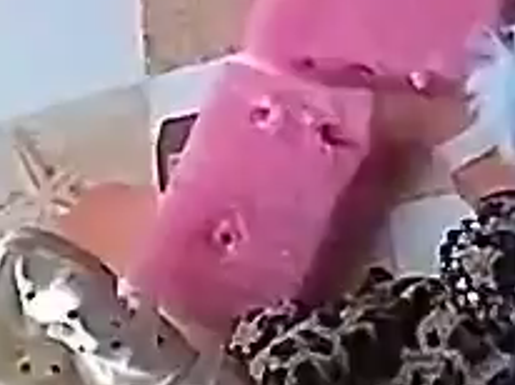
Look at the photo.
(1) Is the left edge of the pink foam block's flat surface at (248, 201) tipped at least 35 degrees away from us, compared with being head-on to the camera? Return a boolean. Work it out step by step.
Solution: Normal (right, down, forward): x=-0.23, y=-0.40, z=-0.89
Result: False
